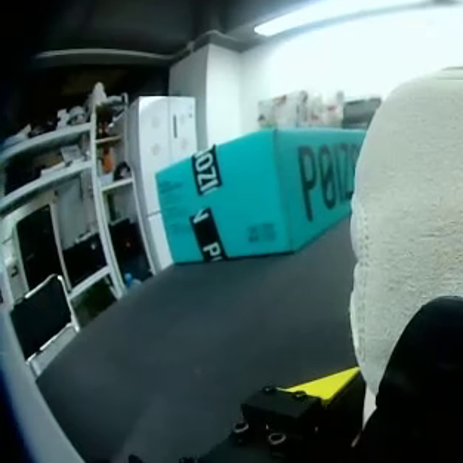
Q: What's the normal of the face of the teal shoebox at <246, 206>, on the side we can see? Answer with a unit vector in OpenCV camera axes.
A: x=-0.63, y=0.30, z=-0.72
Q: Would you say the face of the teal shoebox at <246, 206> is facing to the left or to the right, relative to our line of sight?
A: Left
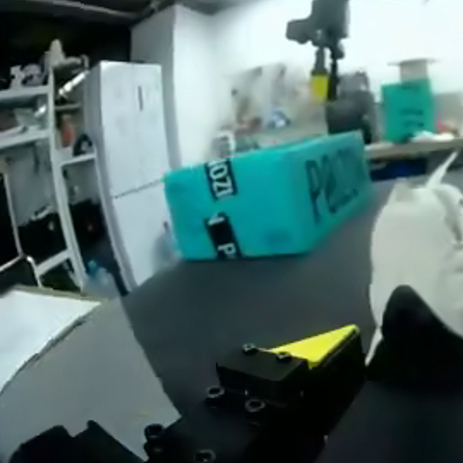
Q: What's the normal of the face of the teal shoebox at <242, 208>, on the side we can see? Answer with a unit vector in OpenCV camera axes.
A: x=-0.56, y=0.33, z=-0.76
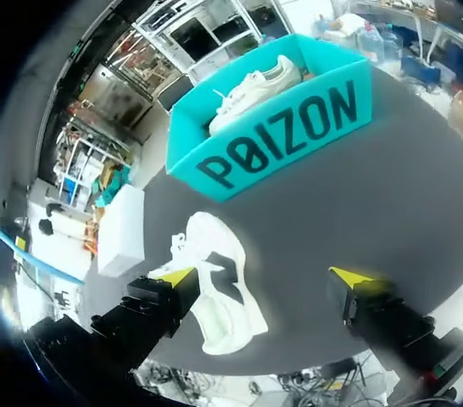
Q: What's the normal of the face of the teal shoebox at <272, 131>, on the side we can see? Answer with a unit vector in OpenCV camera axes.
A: x=0.19, y=0.83, z=-0.52
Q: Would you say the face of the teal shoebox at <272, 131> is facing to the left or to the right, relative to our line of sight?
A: Right
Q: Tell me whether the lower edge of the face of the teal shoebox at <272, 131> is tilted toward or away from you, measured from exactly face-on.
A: Away
